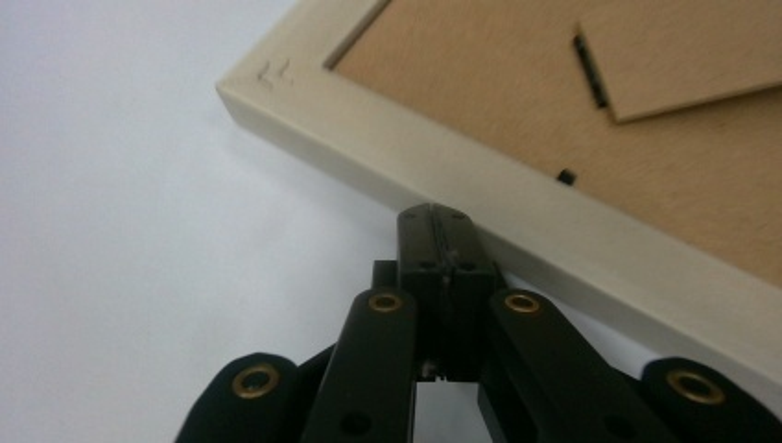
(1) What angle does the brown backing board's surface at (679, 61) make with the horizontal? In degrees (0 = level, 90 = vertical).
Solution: 13 degrees
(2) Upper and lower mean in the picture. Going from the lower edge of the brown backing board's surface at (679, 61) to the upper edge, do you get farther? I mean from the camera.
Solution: Yes
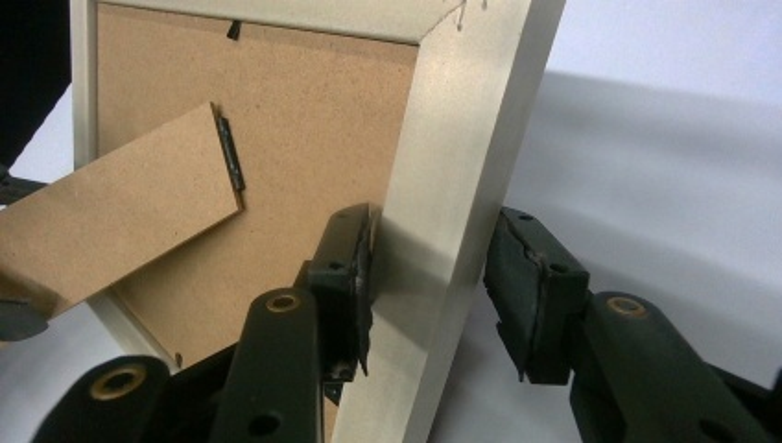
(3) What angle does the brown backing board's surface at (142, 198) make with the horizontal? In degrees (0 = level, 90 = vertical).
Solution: 30 degrees
